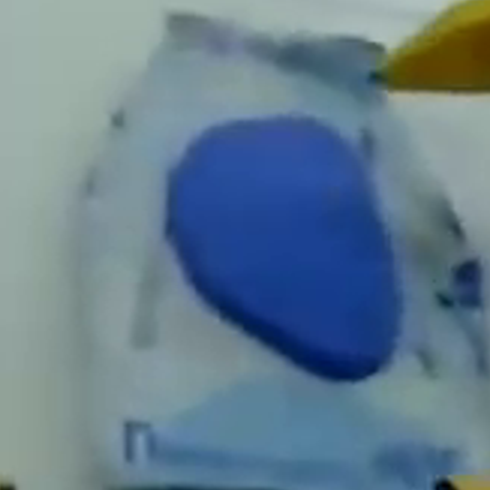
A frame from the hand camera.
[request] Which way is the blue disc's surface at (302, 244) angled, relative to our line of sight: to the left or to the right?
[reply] to the right
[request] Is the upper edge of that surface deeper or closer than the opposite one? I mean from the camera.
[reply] deeper
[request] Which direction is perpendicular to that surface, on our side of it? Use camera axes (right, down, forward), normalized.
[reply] [0.32, -0.64, -0.70]
